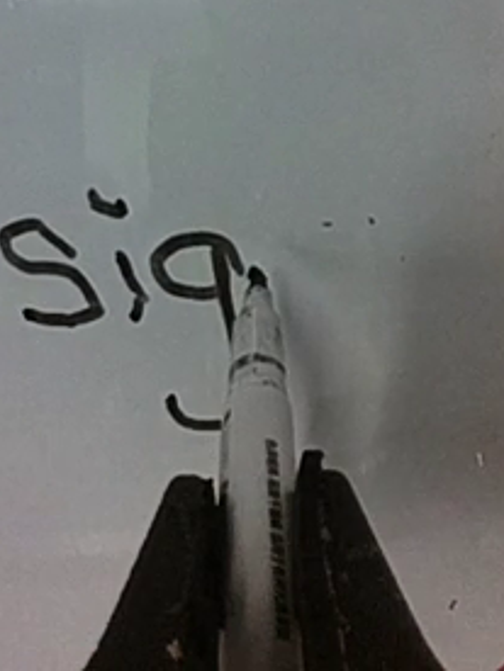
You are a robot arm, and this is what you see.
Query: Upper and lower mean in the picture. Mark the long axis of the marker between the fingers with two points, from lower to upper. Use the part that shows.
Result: (257, 670) and (259, 278)
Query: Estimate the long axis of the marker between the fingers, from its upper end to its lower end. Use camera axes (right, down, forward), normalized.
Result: x=-0.01, y=0.47, z=-0.88
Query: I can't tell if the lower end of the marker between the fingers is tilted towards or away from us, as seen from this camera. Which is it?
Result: Towards.
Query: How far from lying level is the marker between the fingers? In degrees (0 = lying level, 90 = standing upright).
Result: 29°.
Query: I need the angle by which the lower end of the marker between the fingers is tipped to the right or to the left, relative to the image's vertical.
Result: 0°.
